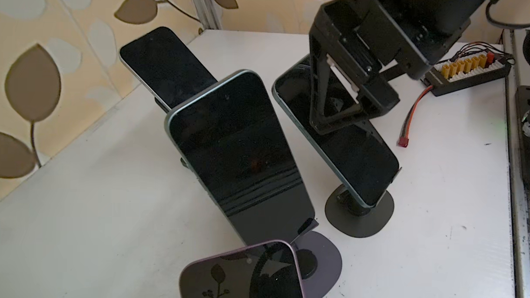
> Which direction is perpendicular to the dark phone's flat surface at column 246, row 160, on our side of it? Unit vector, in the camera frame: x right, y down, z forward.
(0.49, 0.27, -0.83)
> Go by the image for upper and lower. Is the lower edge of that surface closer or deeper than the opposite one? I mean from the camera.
deeper
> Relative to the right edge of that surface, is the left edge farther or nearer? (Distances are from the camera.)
nearer
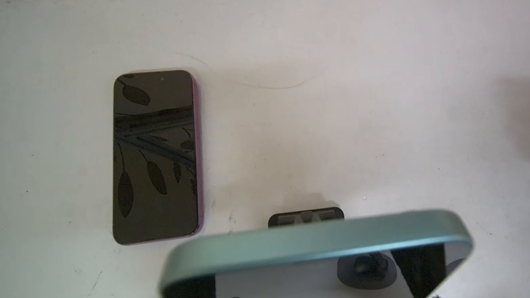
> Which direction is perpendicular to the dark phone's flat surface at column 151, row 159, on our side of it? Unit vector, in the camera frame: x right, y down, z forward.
(-0.18, -0.28, -0.94)
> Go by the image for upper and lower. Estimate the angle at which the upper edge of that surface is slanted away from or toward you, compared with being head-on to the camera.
16° away from me
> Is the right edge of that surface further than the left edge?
no
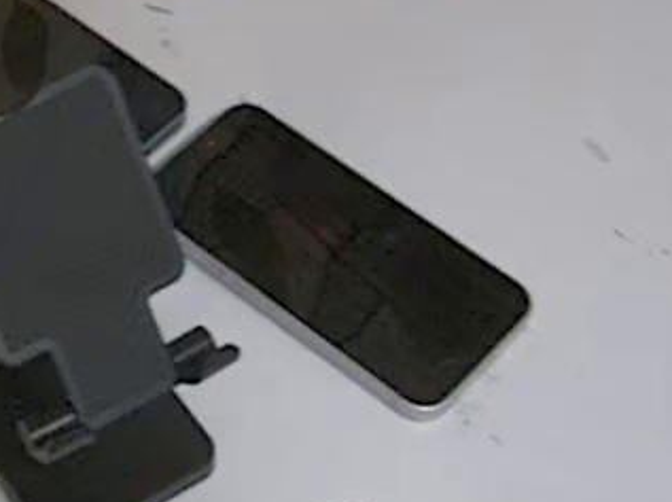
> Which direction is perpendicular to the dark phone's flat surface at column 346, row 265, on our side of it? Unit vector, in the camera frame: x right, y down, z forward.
(0.10, -0.66, -0.75)
